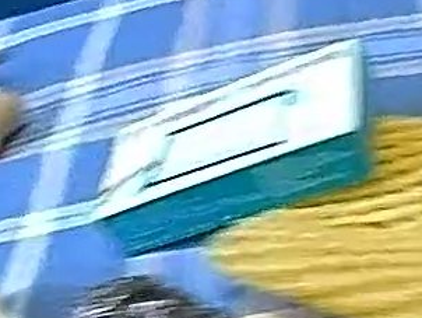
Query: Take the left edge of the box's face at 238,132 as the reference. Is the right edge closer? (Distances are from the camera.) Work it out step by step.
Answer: Normal (right, down, forward): [-0.50, -0.69, -0.52]
Result: yes
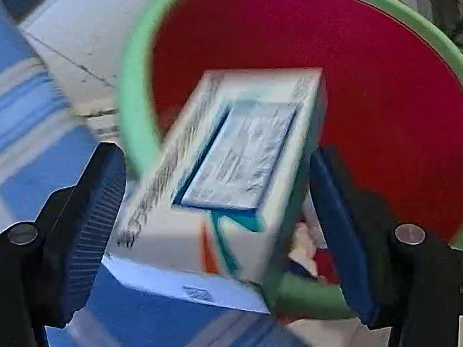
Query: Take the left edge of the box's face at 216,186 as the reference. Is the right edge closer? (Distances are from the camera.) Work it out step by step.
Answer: Normal (right, down, forward): [-0.18, -0.58, -0.80]
Result: yes
